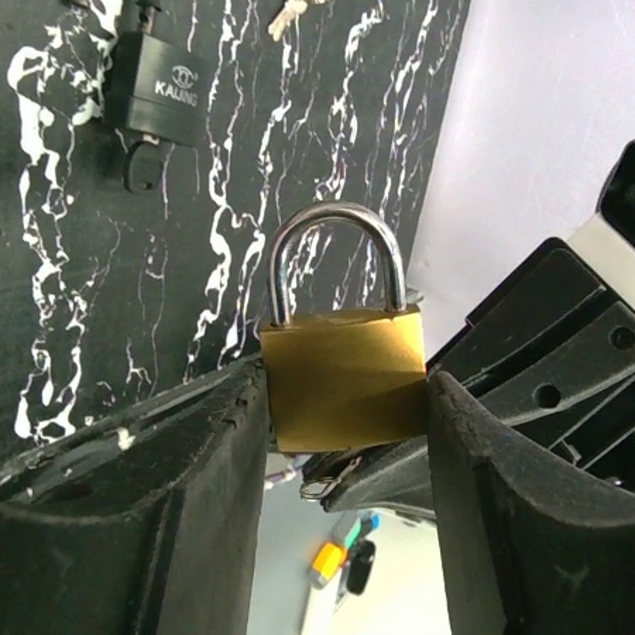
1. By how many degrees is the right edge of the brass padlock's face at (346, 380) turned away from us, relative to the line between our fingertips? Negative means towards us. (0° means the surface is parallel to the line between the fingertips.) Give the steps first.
Normal (right, down, forward): [-0.05, 0.31, -0.95]
Line between the fingertips: [1.00, 0.00, -0.06]
Result: 0
